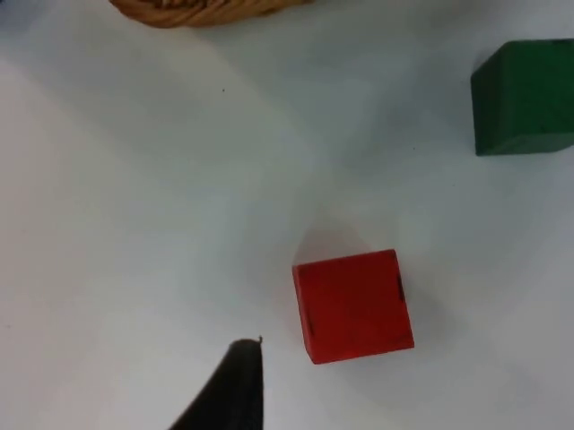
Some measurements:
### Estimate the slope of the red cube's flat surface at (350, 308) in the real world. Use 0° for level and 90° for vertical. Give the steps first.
Normal (right, down, forward): (0.02, -0.11, -0.99)
Up: (0.04, -0.13, -0.99)
Result: 2 degrees

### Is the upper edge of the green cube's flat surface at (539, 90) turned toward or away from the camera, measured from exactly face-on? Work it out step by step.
Normal (right, down, forward): (0.02, -0.11, -0.99)
Result: away from the camera

